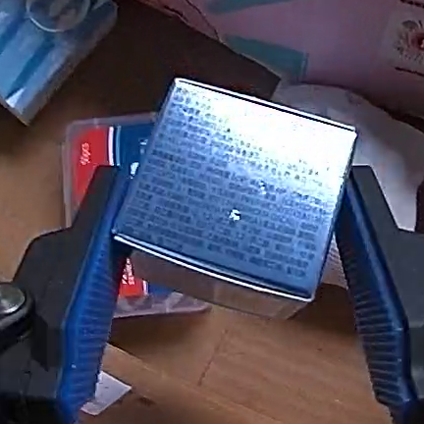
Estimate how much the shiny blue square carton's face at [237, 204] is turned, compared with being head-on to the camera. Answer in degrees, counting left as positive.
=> -2
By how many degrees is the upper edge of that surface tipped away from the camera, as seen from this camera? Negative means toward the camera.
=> 16
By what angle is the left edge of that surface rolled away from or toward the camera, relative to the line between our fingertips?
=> Toward the camera by 1°.
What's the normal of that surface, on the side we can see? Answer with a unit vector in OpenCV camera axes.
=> x=-0.01, y=-0.26, z=-0.97
